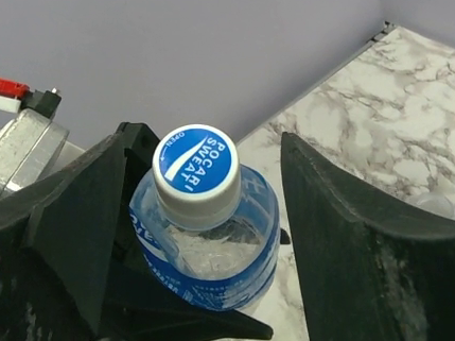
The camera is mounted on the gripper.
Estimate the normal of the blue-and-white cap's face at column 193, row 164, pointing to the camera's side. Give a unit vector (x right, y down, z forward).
(-0.02, -0.25, -0.97)
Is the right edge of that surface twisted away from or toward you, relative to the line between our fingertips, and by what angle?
1° toward me.
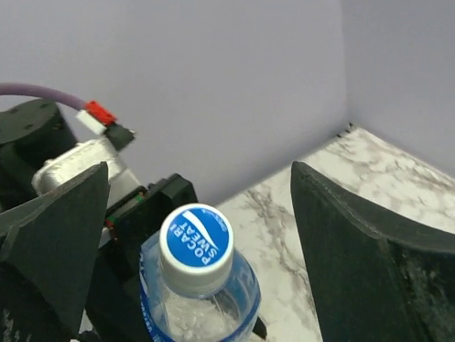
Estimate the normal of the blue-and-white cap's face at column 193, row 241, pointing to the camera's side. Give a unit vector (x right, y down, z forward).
(0.09, -0.44, -0.89)
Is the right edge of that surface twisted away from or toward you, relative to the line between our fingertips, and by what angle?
4° away from me.
